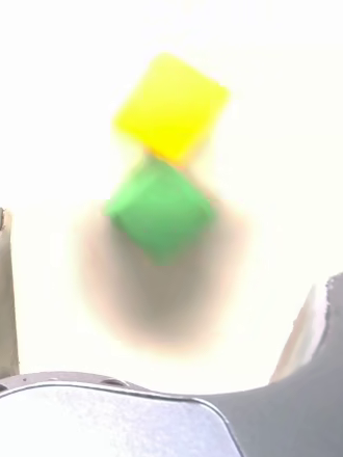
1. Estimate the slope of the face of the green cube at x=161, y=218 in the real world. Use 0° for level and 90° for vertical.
4°
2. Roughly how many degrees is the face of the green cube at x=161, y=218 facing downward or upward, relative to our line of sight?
downward by 15°
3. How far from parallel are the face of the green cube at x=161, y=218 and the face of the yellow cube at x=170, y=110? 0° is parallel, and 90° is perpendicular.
0°
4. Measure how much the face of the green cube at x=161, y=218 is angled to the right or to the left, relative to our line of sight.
to the right by 6°
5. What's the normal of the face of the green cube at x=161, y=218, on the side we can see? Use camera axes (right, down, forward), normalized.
x=0.13, y=0.27, z=-0.95
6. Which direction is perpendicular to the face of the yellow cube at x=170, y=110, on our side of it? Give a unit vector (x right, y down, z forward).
x=0.12, y=0.27, z=-0.96
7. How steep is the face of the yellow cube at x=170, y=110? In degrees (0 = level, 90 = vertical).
4°
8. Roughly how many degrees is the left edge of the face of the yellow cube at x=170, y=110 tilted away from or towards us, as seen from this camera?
towards us by 7°
